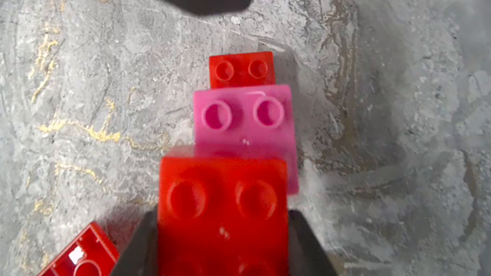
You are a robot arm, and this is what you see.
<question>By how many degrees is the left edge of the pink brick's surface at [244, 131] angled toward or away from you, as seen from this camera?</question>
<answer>0 degrees</answer>
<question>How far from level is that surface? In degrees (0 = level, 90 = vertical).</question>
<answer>4 degrees</answer>
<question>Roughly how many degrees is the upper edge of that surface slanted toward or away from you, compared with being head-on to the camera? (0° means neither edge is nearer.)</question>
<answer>10 degrees toward</answer>
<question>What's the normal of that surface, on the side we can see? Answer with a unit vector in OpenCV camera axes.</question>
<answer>(0.00, 0.18, -0.98)</answer>
